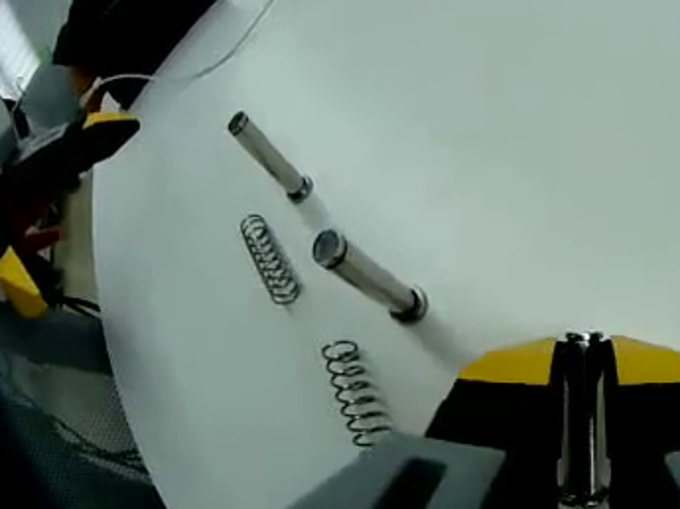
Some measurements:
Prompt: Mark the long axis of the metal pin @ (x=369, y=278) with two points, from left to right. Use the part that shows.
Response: (x=315, y=238) and (x=425, y=314)

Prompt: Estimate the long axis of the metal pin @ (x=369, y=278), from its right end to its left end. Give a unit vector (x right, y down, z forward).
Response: x=-0.54, y=-0.38, z=-0.76

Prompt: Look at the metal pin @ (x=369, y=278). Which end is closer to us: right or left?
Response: the left end

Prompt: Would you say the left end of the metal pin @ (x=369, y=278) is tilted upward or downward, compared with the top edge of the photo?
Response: upward

